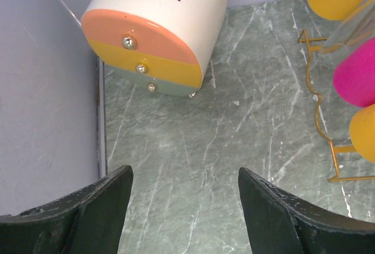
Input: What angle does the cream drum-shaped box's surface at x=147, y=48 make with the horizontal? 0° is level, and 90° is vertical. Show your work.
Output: Normal (right, down, forward): (-0.32, 0.90, -0.29)
Up: (-0.12, -0.30, -0.95)
Result: 87°.
